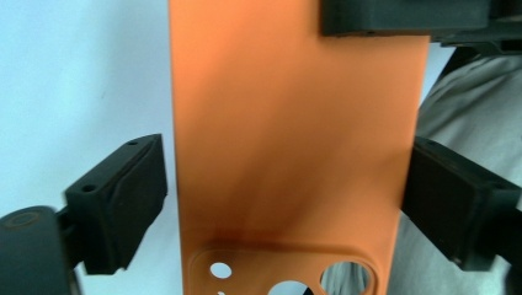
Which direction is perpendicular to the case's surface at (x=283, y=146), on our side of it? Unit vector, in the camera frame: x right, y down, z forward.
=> [-0.03, 0.25, -0.97]
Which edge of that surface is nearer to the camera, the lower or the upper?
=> Upper
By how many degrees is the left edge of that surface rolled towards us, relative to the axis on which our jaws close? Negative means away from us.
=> -2
